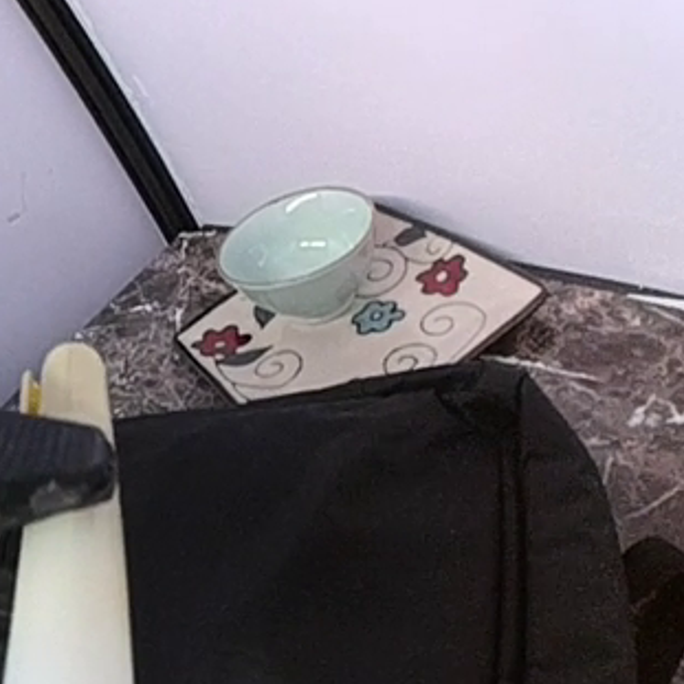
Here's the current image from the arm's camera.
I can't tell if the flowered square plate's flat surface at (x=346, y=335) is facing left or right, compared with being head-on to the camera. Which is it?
Left
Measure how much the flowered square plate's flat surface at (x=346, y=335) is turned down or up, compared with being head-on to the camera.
50° up
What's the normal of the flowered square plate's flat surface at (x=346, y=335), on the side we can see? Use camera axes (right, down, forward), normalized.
(-0.28, -0.73, -0.62)
